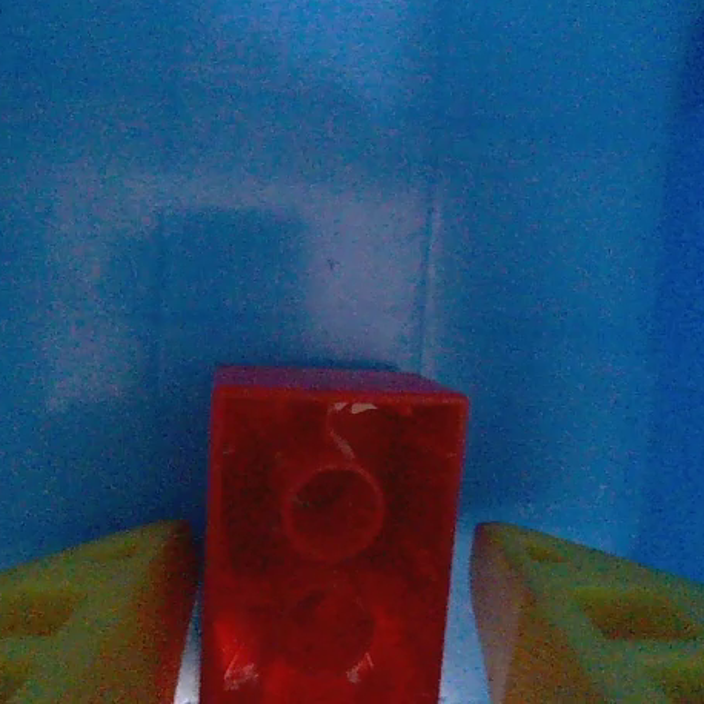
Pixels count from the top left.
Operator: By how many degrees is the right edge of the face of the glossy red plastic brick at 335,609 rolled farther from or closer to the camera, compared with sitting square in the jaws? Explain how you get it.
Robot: Normal (right, down, forward): (0.18, 0.13, -0.97)
Line between the fingertips: (1.00, 0.00, 0.03)
Result: 9 degrees farther from the camera
